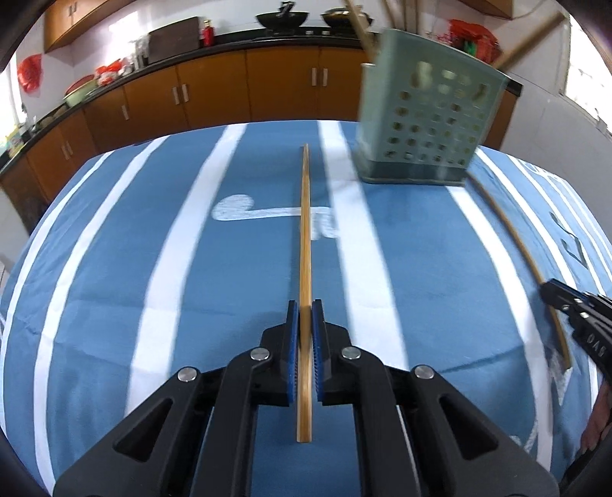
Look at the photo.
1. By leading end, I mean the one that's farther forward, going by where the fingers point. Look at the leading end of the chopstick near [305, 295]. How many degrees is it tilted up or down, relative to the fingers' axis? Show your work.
Ends: upper [305, 144]; lower [304, 442]
Axis, lower to upper (right, down, forward): [0.00, -0.76, 0.65]
Fingers: [-0.01, -0.26, 0.96]
Result: 34° up
